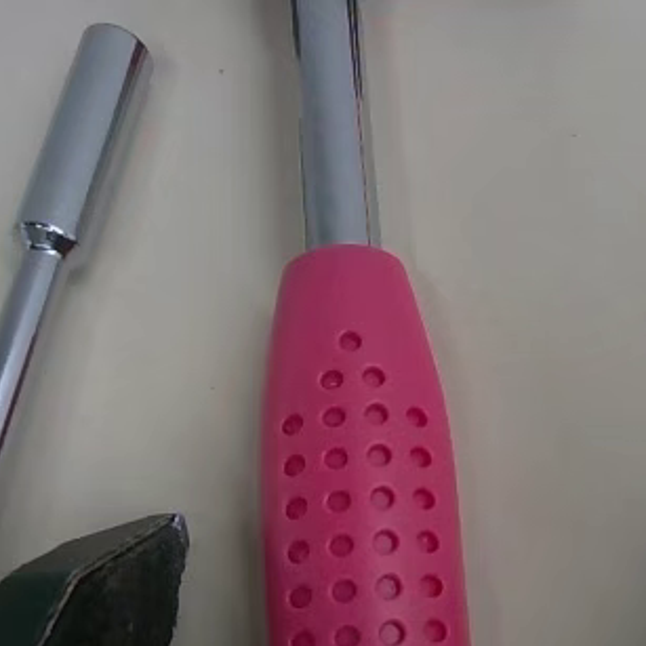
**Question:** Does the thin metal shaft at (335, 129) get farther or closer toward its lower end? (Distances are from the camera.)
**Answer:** closer

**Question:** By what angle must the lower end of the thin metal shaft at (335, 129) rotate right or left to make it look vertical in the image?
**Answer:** turn it left by 4 deg

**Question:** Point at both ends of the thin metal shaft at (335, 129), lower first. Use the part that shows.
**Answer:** (342, 245) and (326, 0)

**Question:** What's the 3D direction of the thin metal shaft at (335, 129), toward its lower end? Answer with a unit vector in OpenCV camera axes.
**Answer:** (0.04, 0.88, -0.48)

